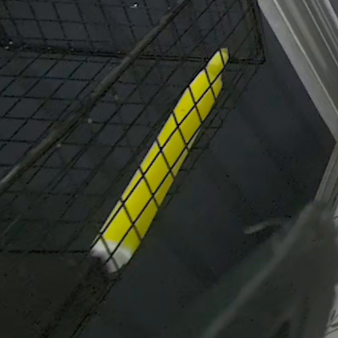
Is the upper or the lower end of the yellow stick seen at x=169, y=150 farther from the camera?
The upper end

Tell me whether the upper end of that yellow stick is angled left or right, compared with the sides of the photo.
Right

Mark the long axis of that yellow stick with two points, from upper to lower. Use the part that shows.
x=226, y=49 and x=102, y=271

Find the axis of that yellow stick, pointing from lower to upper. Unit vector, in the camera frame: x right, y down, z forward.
(0.32, -0.79, 0.52)

